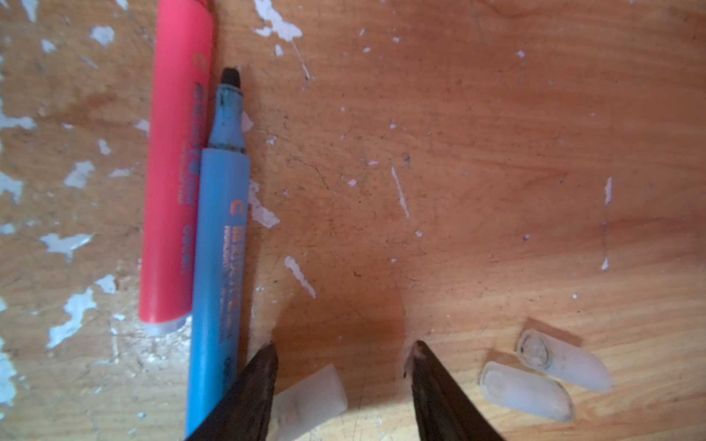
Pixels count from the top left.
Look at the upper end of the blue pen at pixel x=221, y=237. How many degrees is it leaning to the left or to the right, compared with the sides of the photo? To the right by 3°.
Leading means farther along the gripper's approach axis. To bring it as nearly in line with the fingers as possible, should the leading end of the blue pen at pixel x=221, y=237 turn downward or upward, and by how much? Turn it downward by 66°.
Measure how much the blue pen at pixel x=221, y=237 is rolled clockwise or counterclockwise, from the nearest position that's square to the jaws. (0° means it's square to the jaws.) Clockwise by 5°.
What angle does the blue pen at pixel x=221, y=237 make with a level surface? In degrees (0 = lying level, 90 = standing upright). 1°.
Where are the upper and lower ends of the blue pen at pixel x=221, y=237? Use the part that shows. x=230, y=67 and x=210, y=429
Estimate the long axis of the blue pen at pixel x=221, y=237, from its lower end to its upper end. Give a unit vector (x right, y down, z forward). [0.08, -0.99, -0.07]
